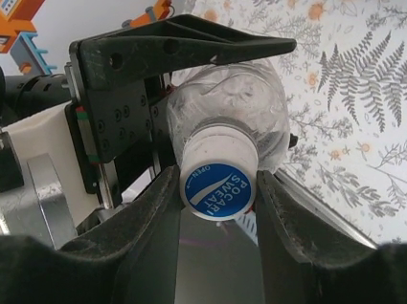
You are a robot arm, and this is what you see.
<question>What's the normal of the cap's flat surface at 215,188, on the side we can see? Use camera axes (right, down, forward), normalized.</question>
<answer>x=-0.06, y=0.40, z=-0.92</answer>
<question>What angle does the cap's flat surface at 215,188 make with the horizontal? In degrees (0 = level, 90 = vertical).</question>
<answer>56°.</answer>
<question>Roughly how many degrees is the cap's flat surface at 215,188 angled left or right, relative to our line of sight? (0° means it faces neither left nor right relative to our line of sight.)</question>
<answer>Left by 2°.</answer>
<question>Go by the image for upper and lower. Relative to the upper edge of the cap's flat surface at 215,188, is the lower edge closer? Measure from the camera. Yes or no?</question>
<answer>No.</answer>
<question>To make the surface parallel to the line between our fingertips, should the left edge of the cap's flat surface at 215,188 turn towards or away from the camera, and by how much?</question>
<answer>0°.</answer>
